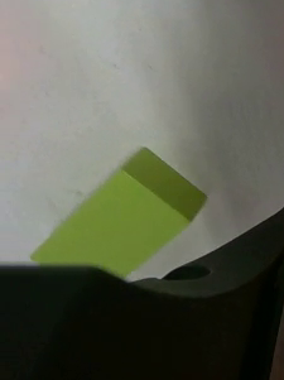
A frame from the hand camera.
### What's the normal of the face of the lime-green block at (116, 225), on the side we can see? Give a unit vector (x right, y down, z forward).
(-0.43, 0.55, -0.72)

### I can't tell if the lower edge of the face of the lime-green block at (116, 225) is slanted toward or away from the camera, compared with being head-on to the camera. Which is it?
Away

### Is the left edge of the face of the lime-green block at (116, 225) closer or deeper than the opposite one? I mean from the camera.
Deeper

